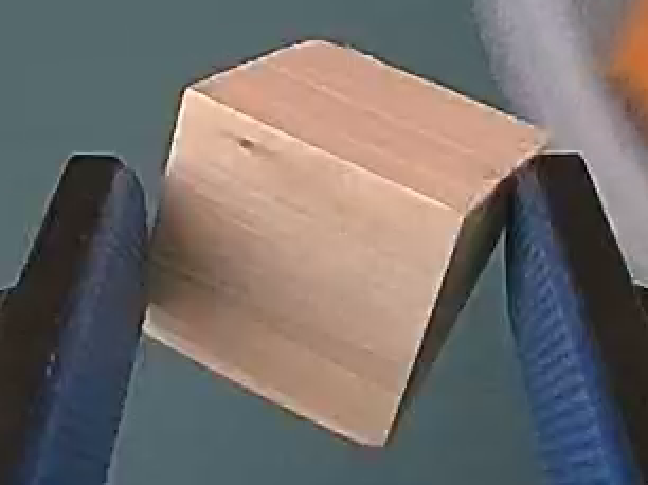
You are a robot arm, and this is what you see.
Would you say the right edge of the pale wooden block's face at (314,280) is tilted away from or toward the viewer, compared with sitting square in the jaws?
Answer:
toward
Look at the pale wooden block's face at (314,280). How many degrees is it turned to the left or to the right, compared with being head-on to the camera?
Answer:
left by 28 degrees
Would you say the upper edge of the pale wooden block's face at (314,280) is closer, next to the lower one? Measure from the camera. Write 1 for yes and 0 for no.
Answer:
1
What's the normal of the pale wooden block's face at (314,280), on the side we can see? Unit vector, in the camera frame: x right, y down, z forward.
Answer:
(-0.41, 0.45, -0.80)
